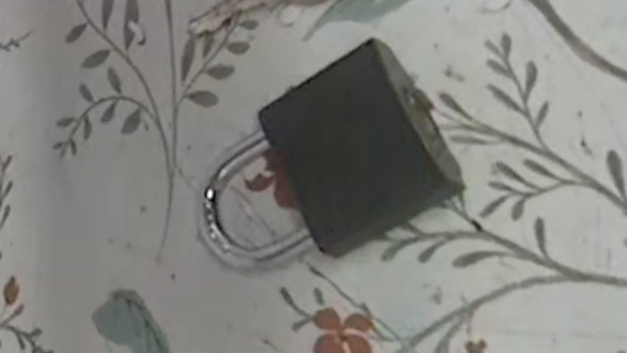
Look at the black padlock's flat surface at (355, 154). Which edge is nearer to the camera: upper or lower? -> The lower edge
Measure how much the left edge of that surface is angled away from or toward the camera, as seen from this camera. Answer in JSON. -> {"direction": "away", "degrees": 28}
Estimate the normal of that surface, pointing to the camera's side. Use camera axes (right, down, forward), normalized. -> x=-0.49, y=-0.13, z=-0.86
